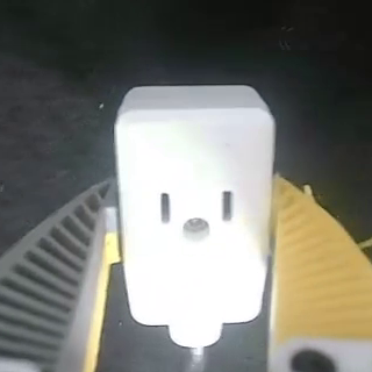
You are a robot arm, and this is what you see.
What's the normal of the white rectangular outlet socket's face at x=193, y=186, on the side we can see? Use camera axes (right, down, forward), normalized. x=-0.02, y=0.53, z=-0.85
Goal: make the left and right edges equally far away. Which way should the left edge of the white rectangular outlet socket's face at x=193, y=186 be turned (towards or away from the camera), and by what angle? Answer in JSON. {"turn": "towards", "degrees": 1}
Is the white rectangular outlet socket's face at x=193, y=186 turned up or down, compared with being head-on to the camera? down
